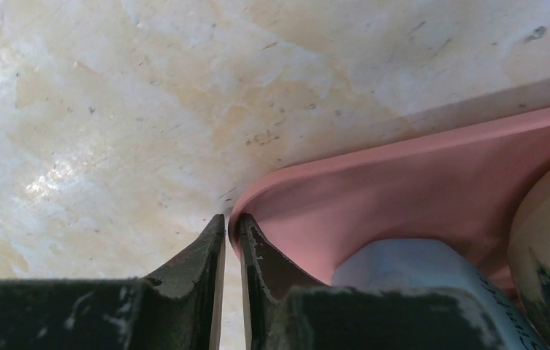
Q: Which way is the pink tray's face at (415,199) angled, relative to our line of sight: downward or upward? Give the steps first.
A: Normal (right, down, forward): x=0.01, y=0.61, z=-0.79
Result: down
